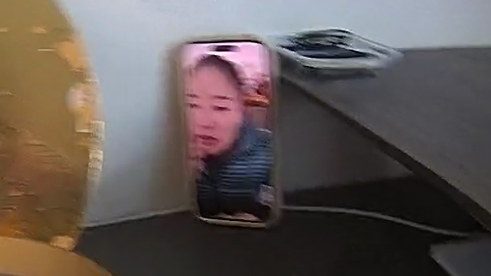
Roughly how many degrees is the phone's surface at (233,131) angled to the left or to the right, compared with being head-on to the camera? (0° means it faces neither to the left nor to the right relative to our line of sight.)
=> left by 19 deg
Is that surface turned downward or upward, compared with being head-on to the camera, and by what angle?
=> down by 6 deg
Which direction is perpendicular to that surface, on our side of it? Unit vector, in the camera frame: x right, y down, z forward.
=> (-0.30, 0.10, -0.95)
